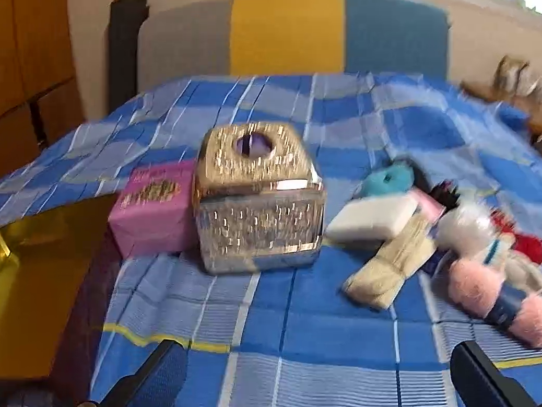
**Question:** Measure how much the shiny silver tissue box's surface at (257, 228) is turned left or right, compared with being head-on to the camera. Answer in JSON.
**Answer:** {"direction": "right", "degrees": 5}

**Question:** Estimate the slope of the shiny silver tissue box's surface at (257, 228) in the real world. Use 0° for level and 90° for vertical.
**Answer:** 89 degrees

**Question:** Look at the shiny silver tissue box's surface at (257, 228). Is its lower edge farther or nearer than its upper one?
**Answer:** farther

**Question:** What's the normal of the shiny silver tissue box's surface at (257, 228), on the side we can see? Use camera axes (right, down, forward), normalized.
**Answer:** [0.11, 0.50, -0.86]

